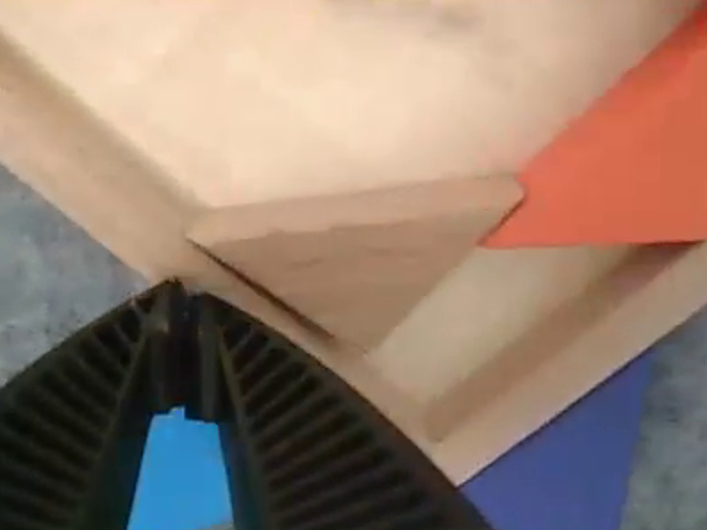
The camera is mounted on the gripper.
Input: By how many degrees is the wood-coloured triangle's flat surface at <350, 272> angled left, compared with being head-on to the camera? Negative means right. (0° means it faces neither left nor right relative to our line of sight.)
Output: -8
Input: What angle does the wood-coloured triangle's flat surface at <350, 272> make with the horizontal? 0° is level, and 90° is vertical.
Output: 12 deg
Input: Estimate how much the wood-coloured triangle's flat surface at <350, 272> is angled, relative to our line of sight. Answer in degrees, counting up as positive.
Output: -42
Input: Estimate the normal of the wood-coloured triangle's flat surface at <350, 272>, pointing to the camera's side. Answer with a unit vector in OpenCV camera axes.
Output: [0.11, 0.65, -0.75]
